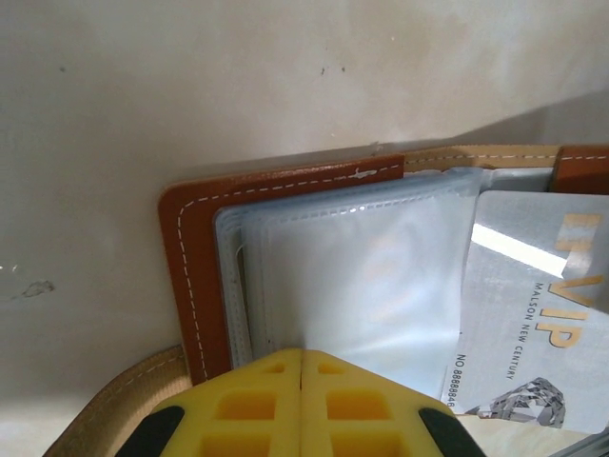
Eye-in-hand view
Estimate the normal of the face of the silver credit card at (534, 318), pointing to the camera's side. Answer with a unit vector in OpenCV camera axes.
[-0.05, 0.42, -0.90]

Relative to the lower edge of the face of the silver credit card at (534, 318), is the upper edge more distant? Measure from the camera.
no

